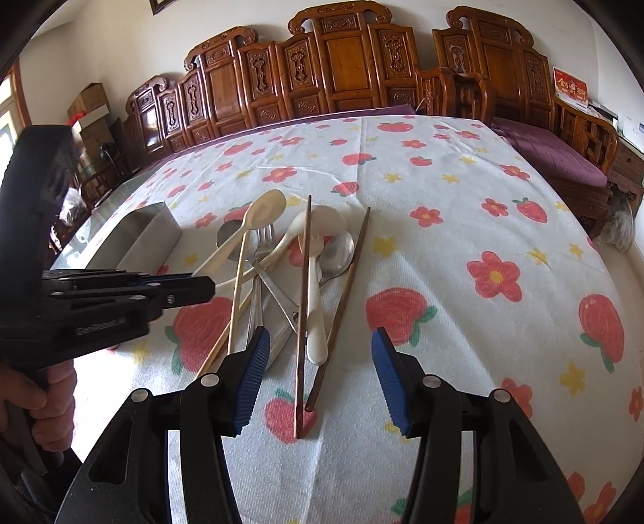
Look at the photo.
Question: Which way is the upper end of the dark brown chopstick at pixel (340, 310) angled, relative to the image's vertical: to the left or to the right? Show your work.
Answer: Ends: upper (369, 207); lower (308, 411)
Result: To the right.

